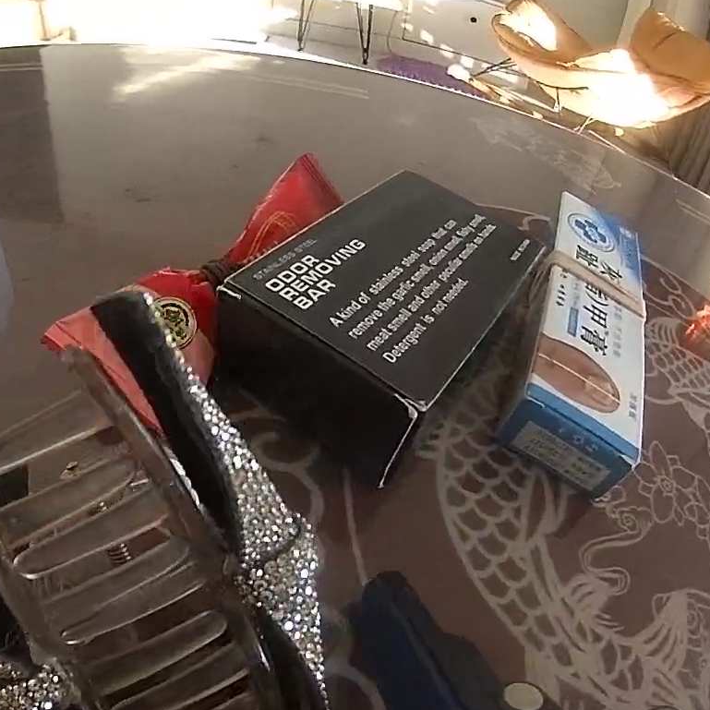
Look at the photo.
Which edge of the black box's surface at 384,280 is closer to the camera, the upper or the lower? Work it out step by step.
Normal (right, down, forward): [0.22, -0.70, -0.68]
Result: lower

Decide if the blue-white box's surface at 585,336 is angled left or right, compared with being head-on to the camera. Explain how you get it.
Normal (right, down, forward): [0.23, -0.68, -0.70]
Result: right

